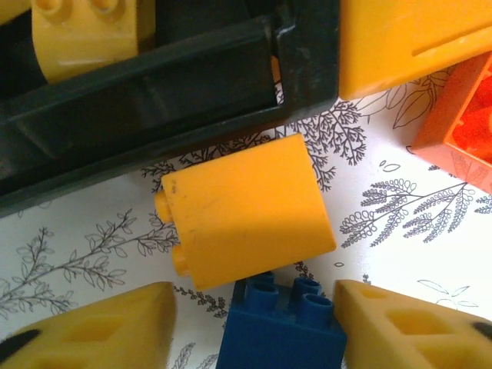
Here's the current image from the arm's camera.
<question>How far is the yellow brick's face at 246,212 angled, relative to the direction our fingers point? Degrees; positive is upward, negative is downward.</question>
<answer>26</answer>
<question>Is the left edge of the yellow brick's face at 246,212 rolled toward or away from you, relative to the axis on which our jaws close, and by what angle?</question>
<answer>away from me by 1°</answer>
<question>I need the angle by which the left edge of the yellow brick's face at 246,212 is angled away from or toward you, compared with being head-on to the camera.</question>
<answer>away from me by 2°</answer>
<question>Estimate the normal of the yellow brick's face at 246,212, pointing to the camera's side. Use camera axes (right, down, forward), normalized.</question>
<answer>x=-0.04, y=0.00, z=-1.00</answer>
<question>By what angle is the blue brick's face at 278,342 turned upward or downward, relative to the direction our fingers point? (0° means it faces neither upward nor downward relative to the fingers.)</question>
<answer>upward by 27°</answer>
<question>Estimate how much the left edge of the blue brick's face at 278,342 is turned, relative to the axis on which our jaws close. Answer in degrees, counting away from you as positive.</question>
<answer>0</answer>
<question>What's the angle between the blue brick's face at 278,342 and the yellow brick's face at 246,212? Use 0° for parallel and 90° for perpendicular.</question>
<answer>1°</answer>
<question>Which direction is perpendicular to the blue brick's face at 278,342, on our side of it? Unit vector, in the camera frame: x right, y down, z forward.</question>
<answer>x=-0.03, y=-0.01, z=-1.00</answer>
